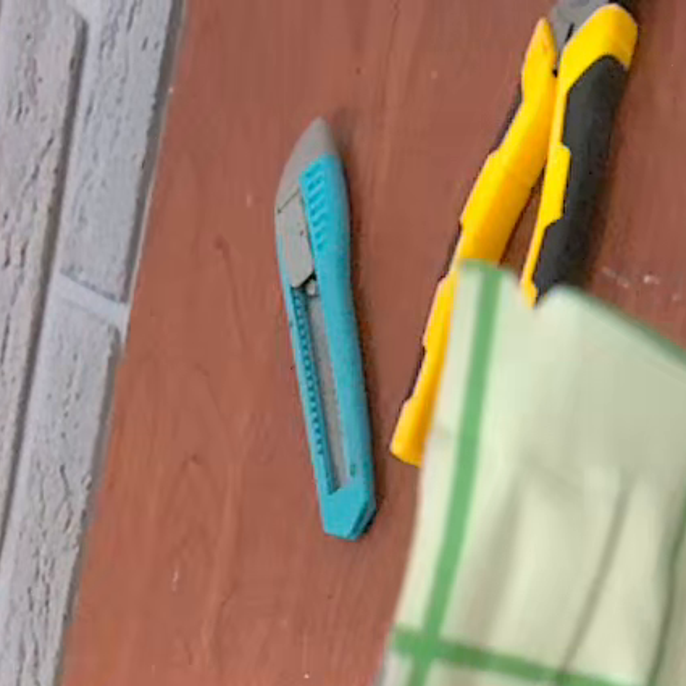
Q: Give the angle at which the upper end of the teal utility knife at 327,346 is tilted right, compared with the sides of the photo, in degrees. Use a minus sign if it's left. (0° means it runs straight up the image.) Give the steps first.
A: Ends: upper 298,124; lower 352,538
Result: -7
